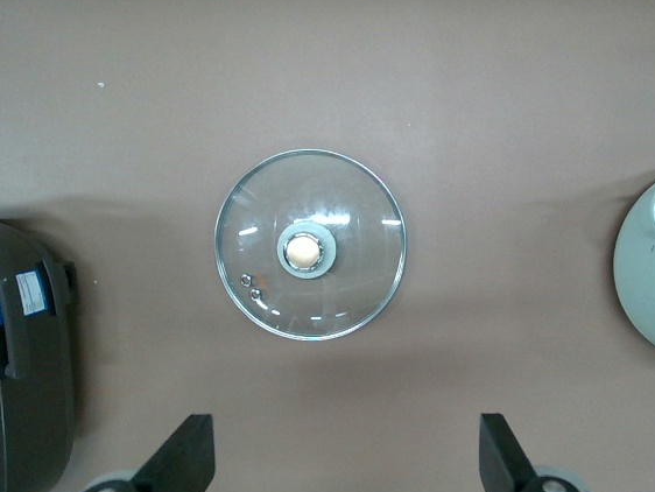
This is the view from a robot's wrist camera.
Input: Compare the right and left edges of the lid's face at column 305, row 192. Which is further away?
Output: left
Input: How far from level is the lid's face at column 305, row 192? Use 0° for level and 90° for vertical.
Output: 0°
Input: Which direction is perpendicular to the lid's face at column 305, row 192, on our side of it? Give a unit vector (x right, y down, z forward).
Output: (-0.10, 0.08, -0.99)
